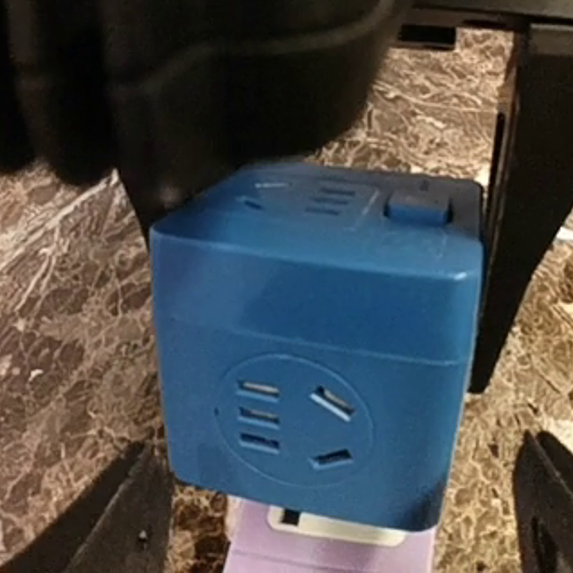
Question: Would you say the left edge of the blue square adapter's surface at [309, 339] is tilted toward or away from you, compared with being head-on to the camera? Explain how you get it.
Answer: Normal (right, down, forward): [-0.30, 0.40, -0.87]
Result: away

